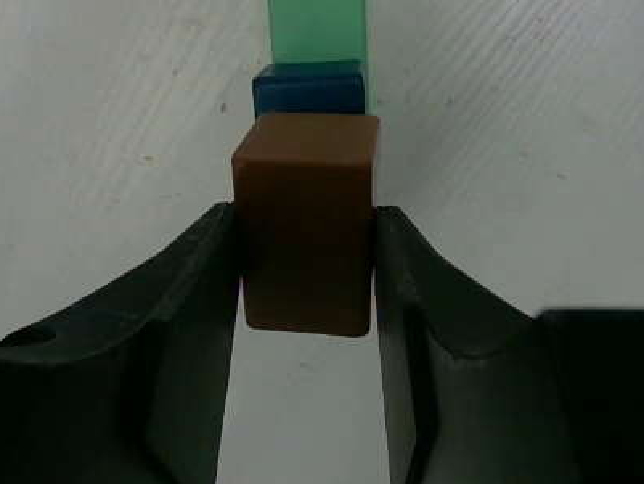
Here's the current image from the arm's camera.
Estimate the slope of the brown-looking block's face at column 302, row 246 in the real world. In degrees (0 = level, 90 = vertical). 10 degrees.
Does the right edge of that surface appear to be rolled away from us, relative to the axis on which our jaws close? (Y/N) N
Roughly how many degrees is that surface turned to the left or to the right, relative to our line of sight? To the left by 12 degrees.
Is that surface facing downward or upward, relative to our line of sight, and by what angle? Downward by 33 degrees.
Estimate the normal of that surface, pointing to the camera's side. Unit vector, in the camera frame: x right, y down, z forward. [-0.15, 0.53, -0.84]
